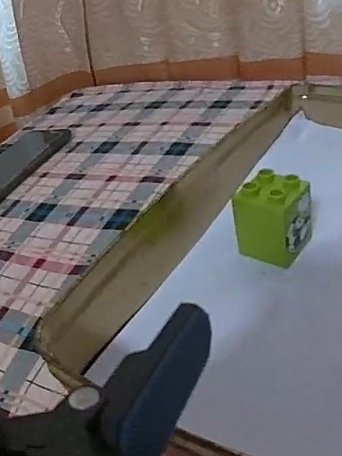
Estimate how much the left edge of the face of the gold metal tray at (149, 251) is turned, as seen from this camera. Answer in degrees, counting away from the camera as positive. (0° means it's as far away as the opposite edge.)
-53
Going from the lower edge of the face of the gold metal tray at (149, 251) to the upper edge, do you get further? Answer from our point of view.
No
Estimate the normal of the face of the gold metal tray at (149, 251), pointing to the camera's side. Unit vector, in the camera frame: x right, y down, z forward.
x=0.81, y=0.18, z=-0.56
